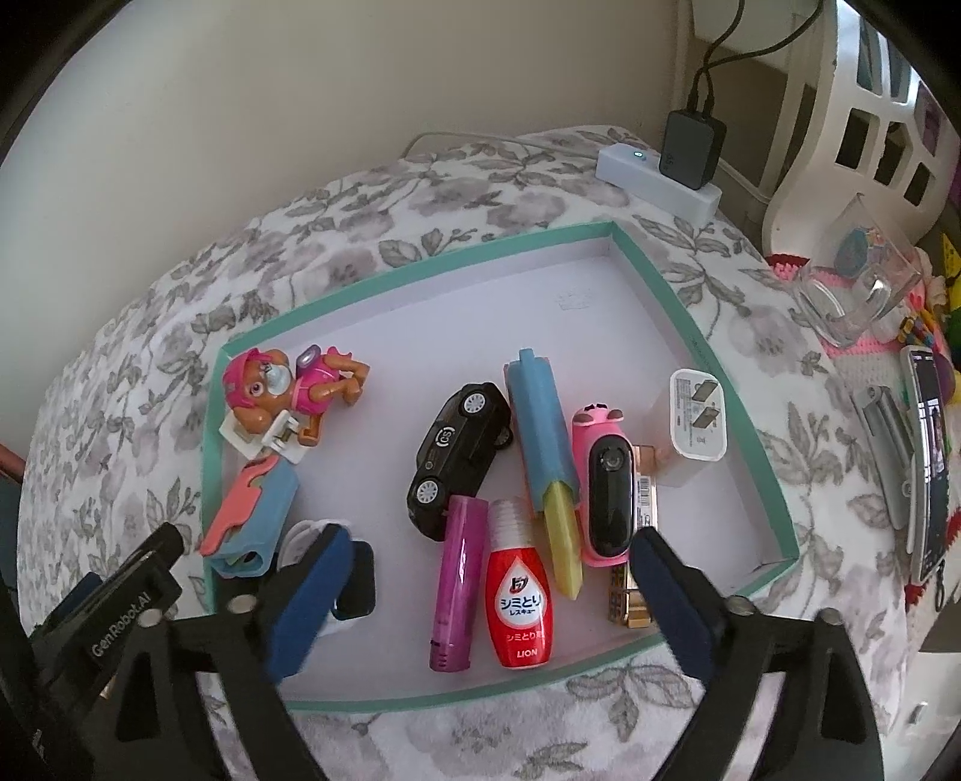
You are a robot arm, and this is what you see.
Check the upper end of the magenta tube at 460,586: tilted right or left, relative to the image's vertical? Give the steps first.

Ends: upper 476,497; lower 444,673
Result: right

